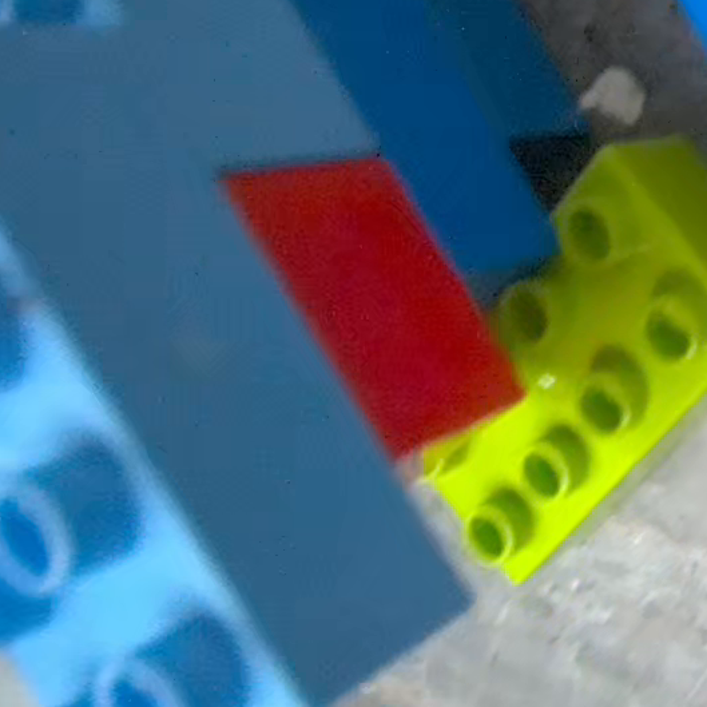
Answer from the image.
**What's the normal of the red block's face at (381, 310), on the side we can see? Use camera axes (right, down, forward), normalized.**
[0.46, -0.41, -0.78]

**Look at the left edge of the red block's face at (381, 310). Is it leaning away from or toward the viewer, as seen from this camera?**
toward

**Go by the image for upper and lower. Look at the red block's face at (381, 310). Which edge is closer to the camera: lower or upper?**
lower

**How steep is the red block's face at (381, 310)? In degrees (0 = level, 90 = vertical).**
89°

